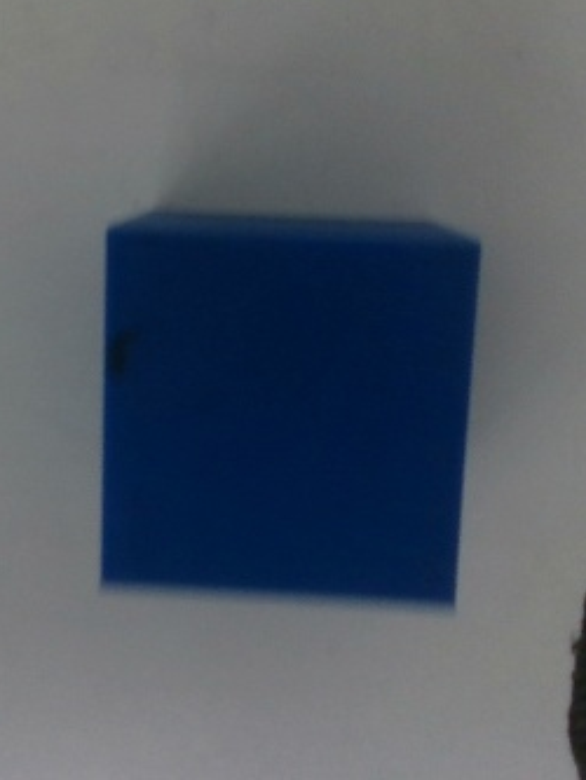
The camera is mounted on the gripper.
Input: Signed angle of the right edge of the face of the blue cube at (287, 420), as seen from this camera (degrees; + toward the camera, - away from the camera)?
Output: 0
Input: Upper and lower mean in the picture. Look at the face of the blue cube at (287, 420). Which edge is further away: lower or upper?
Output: Lower
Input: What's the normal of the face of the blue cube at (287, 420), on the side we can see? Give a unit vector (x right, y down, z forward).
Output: [0.00, 0.18, -0.98]
